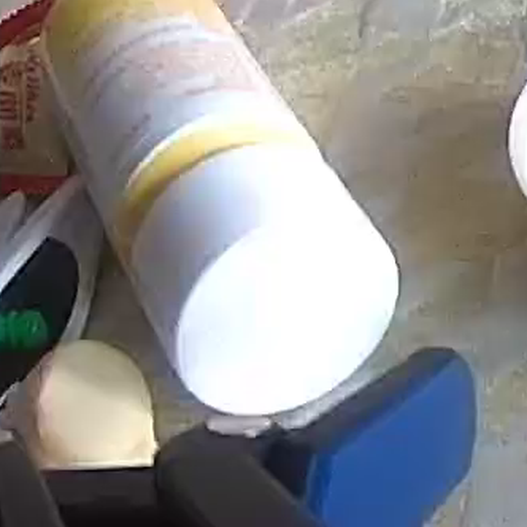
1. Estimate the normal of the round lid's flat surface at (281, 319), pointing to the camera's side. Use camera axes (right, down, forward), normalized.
x=0.34, y=0.60, z=-0.72
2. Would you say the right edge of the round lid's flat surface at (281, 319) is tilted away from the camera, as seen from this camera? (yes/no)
yes
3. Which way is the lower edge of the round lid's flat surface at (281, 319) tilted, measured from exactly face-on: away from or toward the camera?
away
